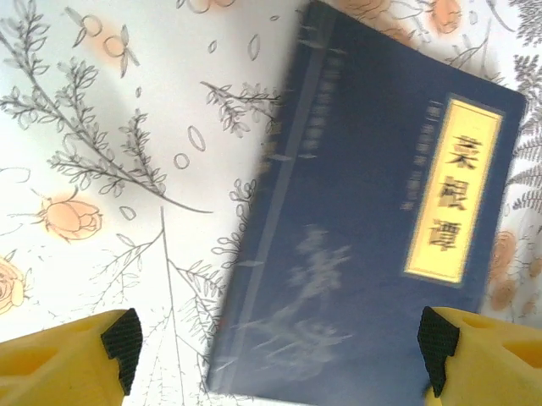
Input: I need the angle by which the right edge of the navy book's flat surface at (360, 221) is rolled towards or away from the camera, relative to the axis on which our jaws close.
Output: away from the camera by 12°
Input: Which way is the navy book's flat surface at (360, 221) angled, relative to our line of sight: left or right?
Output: right
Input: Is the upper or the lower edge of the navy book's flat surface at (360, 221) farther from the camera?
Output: the lower edge
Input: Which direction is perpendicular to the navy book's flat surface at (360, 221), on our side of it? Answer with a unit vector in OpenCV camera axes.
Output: (0.20, 0.13, -0.97)
